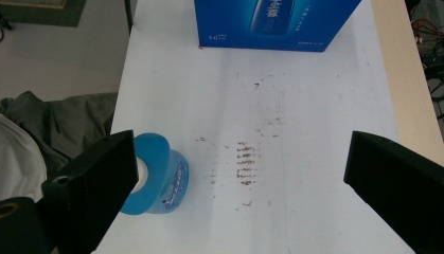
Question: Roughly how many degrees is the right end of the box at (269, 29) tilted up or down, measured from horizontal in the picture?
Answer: down by 2°

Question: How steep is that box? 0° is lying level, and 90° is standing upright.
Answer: 0°

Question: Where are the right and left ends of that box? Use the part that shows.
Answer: (352, 32) and (195, 26)

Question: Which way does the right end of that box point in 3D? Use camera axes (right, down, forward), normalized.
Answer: x=1.00, y=0.05, z=-0.02

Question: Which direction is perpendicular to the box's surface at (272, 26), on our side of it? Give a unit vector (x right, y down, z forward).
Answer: x=-0.05, y=0.95, z=-0.32

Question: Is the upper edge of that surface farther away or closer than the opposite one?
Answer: closer

